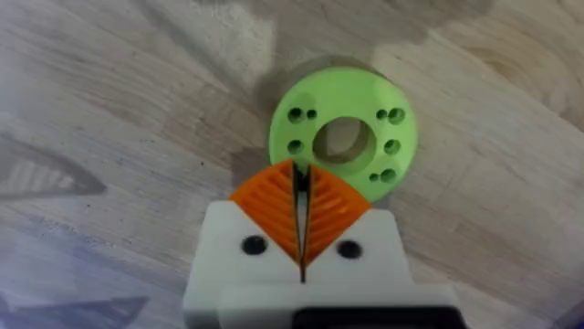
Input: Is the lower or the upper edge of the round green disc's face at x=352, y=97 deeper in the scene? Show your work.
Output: Normal (right, down, forward): (0.04, 0.37, -0.93)
Result: Lower
